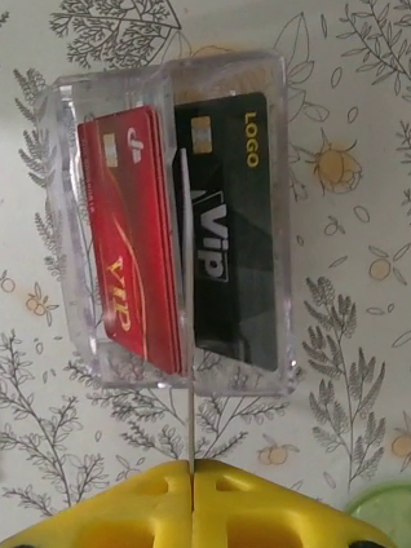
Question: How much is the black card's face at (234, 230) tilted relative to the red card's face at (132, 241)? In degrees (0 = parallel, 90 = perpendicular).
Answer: 21°

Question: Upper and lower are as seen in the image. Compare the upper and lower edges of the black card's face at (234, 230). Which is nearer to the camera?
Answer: the upper edge

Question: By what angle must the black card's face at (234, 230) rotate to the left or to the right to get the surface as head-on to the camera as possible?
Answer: turn it to the right by 29°

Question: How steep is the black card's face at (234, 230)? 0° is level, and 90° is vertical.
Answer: 35°

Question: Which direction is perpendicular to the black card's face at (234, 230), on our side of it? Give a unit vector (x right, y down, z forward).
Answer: (-0.53, 0.25, -0.81)

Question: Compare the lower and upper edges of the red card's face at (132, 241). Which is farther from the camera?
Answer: the lower edge

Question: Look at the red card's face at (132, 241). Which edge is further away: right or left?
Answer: the left edge

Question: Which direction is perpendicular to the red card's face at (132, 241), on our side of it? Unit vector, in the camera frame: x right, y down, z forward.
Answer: (-0.80, 0.21, -0.56)

